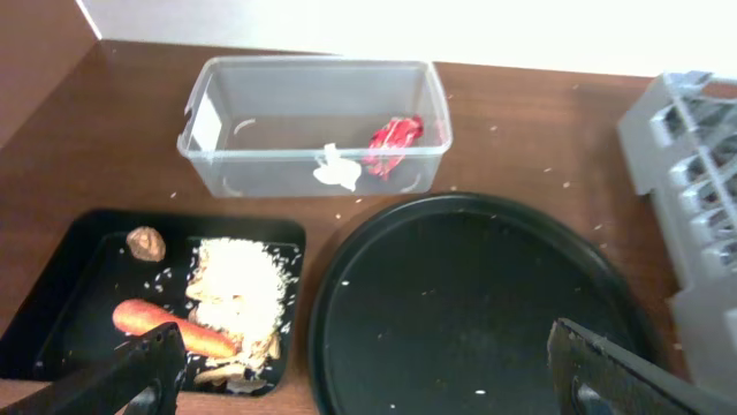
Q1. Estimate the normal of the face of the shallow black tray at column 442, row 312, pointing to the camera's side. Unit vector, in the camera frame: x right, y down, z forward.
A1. [0.04, -0.56, -0.83]

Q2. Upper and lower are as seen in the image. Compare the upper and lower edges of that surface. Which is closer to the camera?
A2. Lower.

